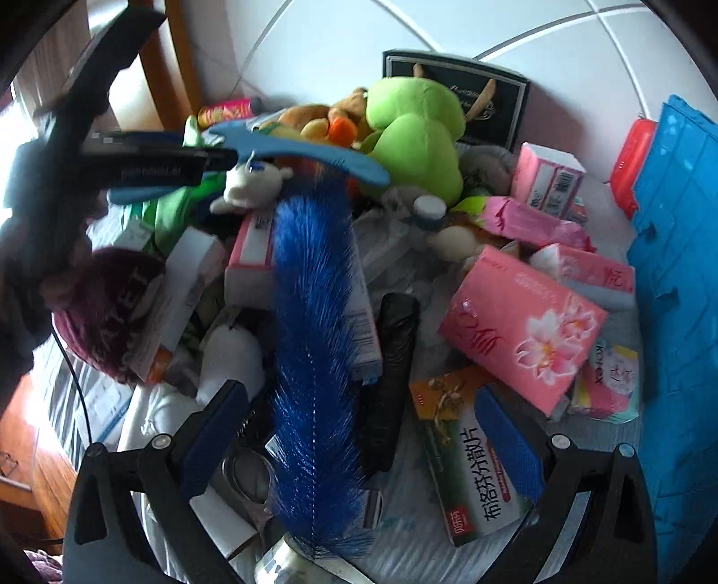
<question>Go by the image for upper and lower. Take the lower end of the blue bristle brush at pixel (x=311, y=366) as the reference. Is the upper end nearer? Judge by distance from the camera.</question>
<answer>nope</answer>
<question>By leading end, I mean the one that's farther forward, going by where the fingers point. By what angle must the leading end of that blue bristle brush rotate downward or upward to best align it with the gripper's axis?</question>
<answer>turn it down by 55°</answer>
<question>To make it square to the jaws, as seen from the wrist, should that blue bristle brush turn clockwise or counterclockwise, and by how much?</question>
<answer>turn it CW by 4°</answer>
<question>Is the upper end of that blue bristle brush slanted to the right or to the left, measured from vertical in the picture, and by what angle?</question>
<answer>left by 2°</answer>
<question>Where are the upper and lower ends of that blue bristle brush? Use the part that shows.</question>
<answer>(x=314, y=170) and (x=326, y=558)</answer>
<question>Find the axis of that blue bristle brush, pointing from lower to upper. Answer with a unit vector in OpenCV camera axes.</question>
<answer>x=-0.06, y=-0.92, z=0.38</answer>
